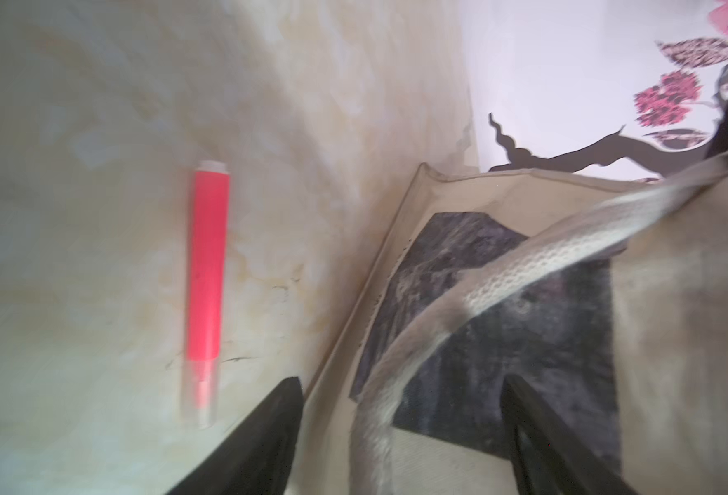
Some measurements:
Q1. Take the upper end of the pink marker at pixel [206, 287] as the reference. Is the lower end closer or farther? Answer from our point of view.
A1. farther

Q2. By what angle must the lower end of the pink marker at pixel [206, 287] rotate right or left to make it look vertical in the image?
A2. turn it right by 2°

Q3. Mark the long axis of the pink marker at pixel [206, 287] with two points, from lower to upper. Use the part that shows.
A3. [200, 429] and [211, 161]

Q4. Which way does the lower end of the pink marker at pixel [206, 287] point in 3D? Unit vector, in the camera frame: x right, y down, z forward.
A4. x=-0.09, y=0.99, z=0.14

